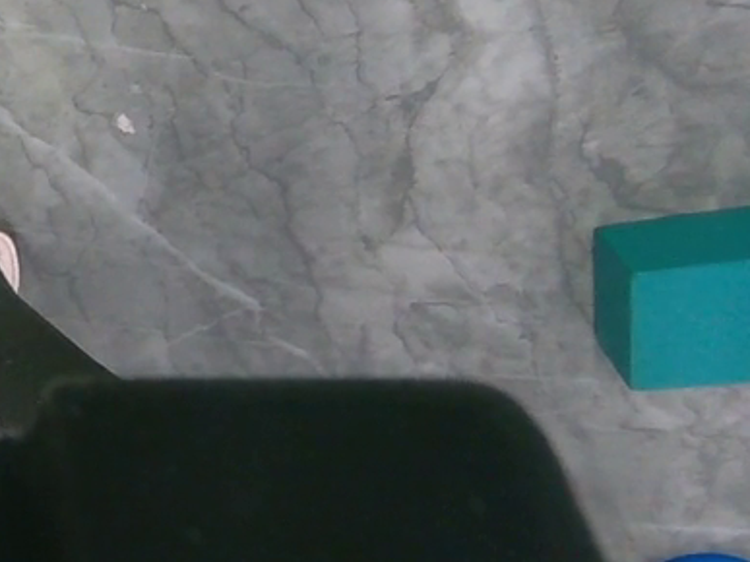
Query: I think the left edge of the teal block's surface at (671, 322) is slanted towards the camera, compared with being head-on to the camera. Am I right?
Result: Yes
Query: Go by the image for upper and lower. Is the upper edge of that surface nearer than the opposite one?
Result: Yes
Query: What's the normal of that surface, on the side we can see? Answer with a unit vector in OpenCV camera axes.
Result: [0.16, 0.57, -0.81]
